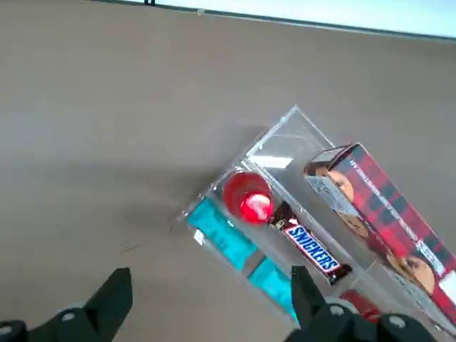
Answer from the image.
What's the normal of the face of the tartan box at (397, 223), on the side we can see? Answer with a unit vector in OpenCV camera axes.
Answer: (0.03, 0.02, -1.00)
